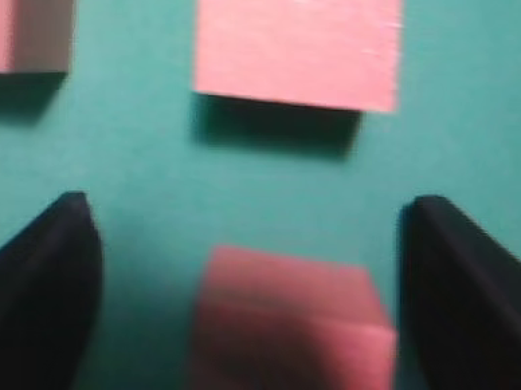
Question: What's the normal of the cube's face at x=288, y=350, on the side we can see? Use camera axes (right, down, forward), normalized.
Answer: (-0.07, 0.16, -0.98)

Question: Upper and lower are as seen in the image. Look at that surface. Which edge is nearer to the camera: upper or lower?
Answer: Upper

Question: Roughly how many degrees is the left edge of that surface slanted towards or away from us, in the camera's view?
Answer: 2 degrees away

